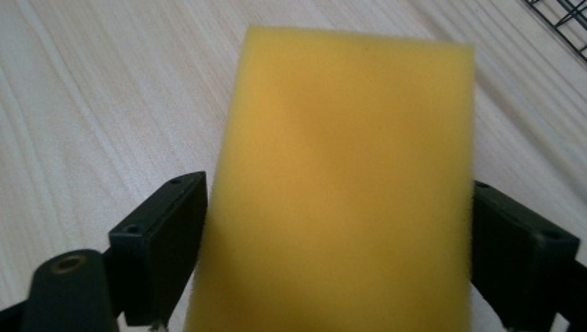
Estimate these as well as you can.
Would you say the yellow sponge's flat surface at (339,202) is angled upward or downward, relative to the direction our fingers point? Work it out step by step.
Normal (right, down, forward): (-0.05, -0.21, -0.98)
Fingers: (-0.01, -0.29, 0.96)
Result: Upward
